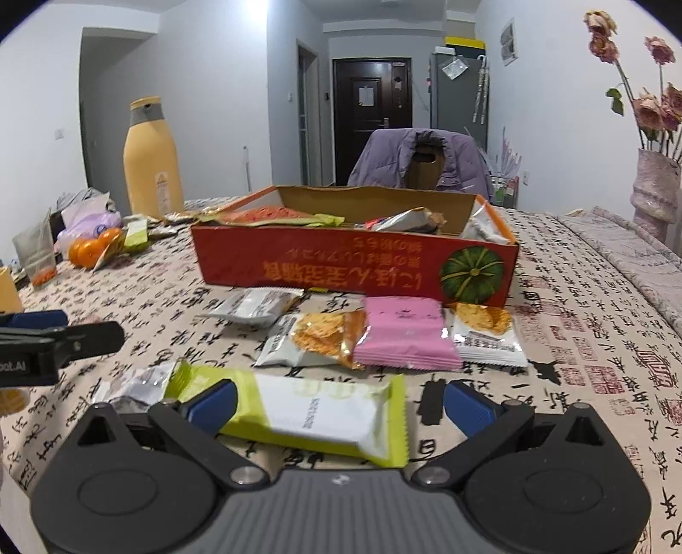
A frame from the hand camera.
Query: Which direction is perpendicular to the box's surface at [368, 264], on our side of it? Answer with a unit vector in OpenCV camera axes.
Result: (-0.24, 0.48, -0.85)
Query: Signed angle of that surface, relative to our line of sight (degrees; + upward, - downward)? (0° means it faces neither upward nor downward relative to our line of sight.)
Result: -27
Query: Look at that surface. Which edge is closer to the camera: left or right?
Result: the right edge
